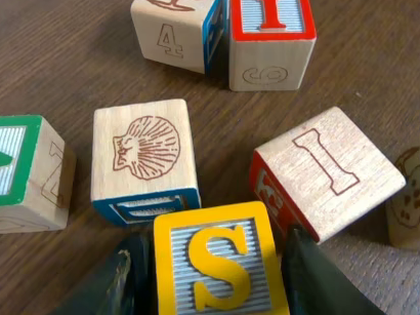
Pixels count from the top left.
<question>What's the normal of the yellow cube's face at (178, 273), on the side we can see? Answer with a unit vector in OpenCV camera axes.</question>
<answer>x=-0.02, y=-0.35, z=-0.94</answer>
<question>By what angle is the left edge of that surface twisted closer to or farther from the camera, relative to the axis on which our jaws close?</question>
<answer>2° farther from the camera.</answer>
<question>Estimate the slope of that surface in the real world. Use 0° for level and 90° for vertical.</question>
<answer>4°.</answer>
